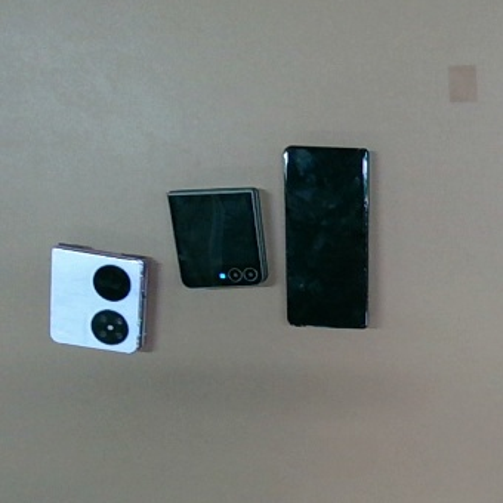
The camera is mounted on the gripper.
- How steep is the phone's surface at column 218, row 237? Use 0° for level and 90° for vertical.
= 1°
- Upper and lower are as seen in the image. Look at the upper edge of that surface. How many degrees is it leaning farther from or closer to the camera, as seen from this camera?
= 6° closer to the camera
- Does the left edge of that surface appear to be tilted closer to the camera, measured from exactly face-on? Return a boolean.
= False
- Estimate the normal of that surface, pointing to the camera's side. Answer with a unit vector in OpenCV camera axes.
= x=-0.31, y=0.11, z=-0.94
